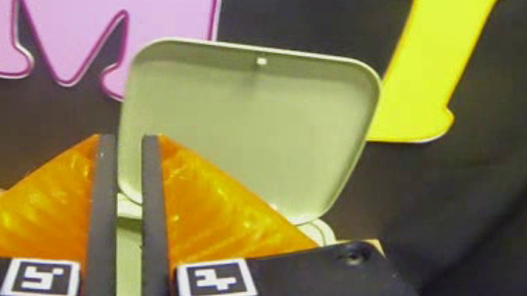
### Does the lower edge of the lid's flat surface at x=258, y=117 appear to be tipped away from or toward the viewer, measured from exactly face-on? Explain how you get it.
Normal (right, down, forward): x=0.01, y=0.56, z=-0.83
Result: away

